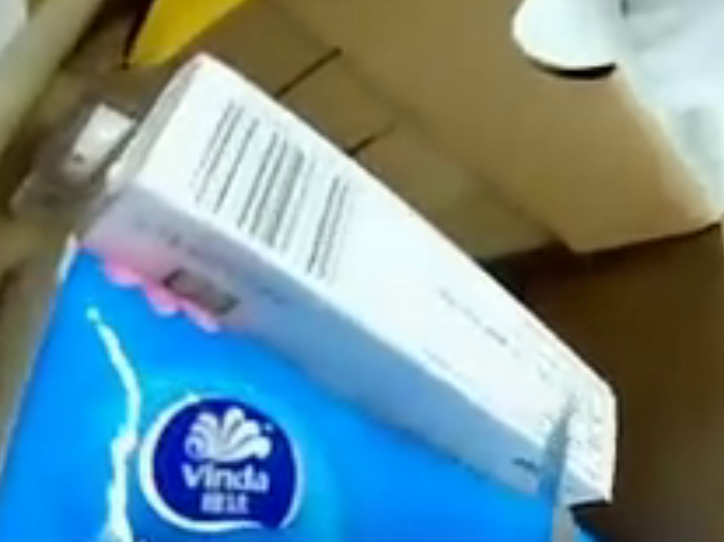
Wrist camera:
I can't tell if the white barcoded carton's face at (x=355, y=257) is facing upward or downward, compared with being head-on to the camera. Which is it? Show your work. Normal (right, down, forward): [0.73, -0.38, -0.57]
Result: up
